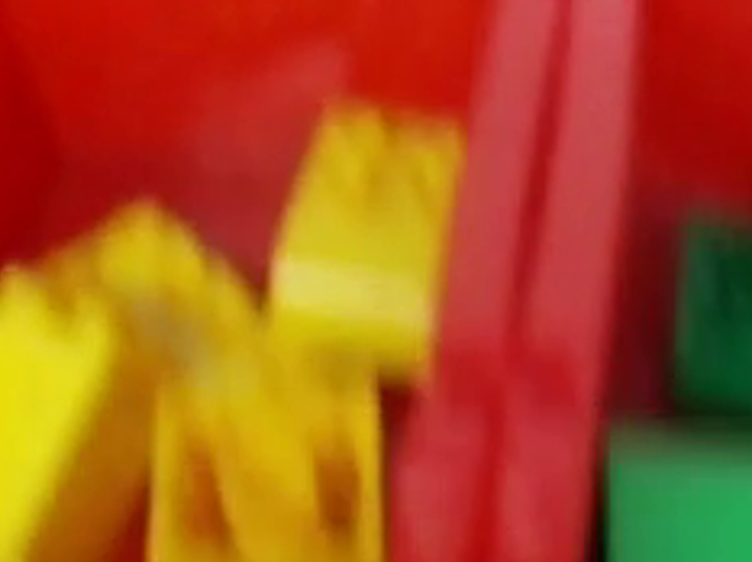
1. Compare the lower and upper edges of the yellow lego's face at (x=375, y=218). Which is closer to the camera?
The lower edge
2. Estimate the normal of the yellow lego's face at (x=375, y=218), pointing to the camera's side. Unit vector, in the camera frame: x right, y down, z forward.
[-0.04, -0.64, -0.76]
